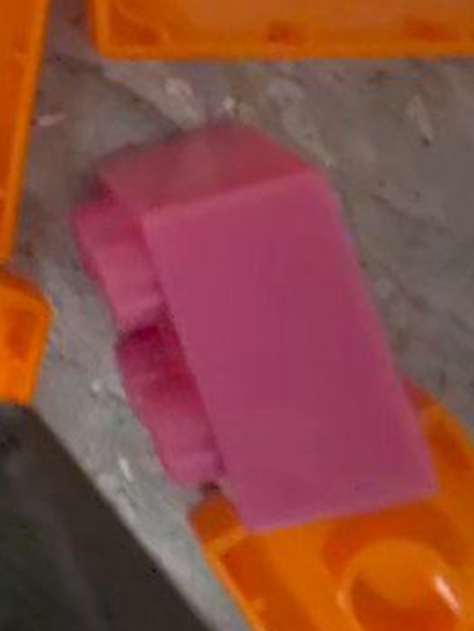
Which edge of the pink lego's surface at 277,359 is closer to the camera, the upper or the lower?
the upper edge
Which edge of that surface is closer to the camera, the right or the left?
the left edge
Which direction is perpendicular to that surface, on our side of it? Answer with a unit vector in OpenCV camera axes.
(0.23, 0.26, -0.94)
